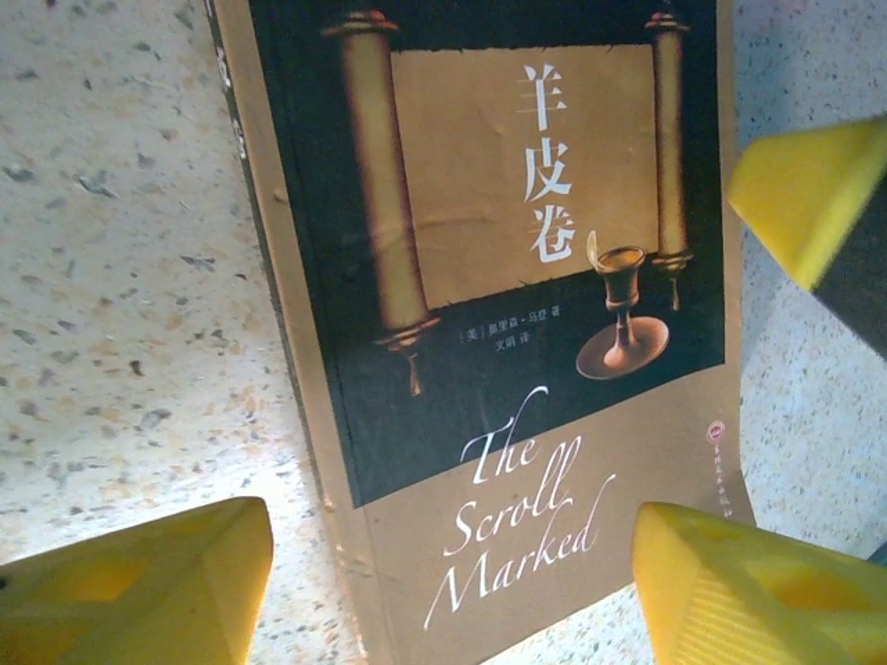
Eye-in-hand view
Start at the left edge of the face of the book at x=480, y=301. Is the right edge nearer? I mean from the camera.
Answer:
No.
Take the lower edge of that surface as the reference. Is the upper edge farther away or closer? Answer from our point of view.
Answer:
Closer.
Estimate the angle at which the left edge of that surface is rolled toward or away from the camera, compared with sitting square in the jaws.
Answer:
29 deg toward the camera.
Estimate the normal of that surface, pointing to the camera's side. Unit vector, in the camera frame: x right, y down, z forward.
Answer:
(0.47, 0.18, -0.86)
